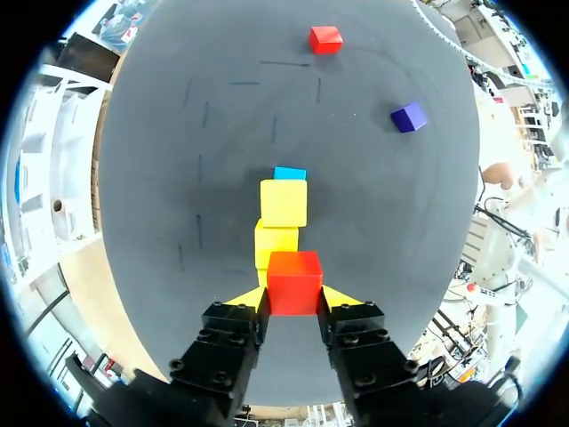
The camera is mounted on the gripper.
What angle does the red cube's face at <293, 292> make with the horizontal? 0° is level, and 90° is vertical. 5°
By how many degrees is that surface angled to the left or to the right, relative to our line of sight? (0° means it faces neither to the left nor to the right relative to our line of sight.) to the left by 1°
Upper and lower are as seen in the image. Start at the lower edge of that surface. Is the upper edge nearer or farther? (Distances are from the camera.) nearer
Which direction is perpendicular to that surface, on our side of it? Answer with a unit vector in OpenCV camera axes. (-0.06, 0.23, -0.97)
